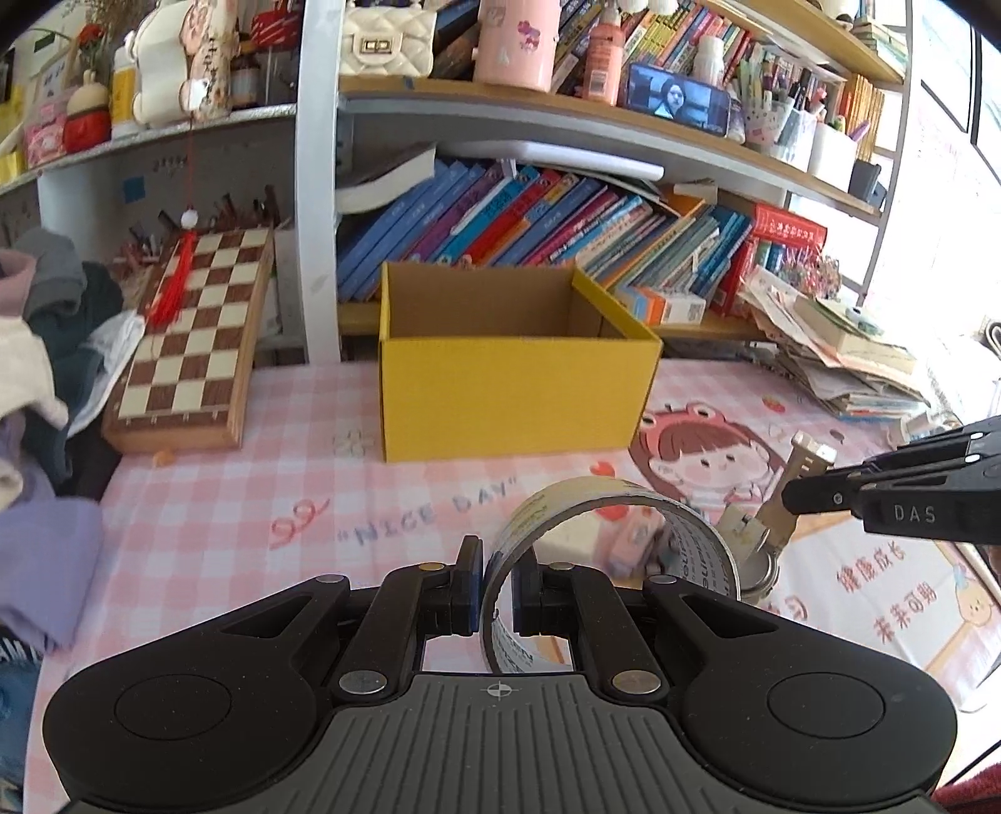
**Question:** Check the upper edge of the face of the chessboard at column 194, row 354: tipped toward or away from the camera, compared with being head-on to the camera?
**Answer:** Away from the camera.

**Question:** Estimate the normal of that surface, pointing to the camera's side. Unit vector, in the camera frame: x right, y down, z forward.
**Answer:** [0.20, -0.51, -0.84]

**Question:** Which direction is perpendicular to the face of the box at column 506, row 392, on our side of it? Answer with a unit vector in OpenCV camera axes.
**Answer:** [0.21, 0.57, -0.79]

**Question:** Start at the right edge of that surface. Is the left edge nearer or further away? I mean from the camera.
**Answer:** Nearer.

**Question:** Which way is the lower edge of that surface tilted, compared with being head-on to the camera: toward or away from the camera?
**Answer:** Away from the camera.

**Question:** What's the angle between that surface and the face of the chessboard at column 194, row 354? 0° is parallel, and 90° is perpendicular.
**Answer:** 66°.

